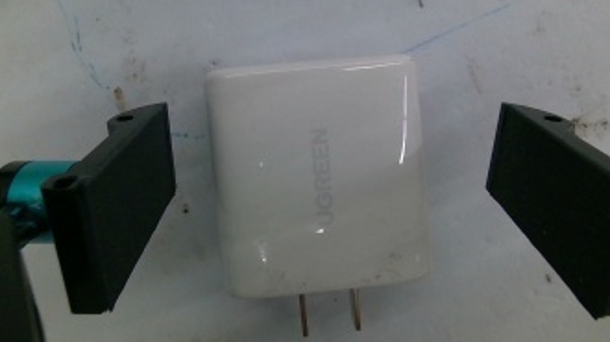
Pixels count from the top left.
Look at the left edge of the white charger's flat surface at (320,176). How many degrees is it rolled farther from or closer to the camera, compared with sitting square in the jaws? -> Closer by 1 degree
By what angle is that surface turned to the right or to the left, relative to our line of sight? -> Right by 5 degrees
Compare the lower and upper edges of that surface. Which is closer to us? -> Upper
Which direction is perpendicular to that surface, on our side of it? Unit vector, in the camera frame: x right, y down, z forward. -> (0.05, 0.13, -0.99)
